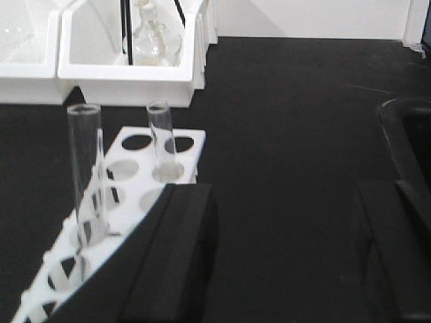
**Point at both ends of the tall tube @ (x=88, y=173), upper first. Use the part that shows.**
(x=82, y=104) and (x=94, y=245)

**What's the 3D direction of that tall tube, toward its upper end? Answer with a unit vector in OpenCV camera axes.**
x=-0.01, y=-0.91, z=-0.40

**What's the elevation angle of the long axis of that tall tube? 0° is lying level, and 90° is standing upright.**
72°

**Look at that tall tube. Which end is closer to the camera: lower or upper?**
the upper end

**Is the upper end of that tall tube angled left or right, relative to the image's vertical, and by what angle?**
left by 5°

